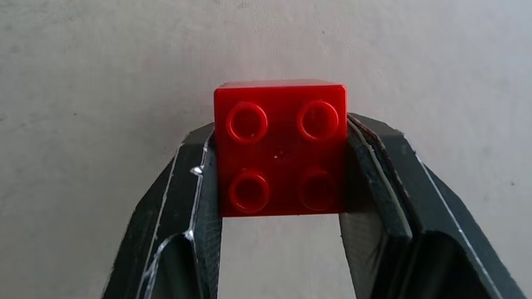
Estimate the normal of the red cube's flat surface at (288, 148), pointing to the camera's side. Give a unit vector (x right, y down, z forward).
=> x=0.02, y=0.22, z=-0.98
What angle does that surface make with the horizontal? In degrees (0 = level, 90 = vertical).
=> 9°
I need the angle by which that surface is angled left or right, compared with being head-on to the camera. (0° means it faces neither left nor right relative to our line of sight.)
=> right by 5°
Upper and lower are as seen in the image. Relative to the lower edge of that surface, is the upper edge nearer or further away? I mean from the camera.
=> nearer
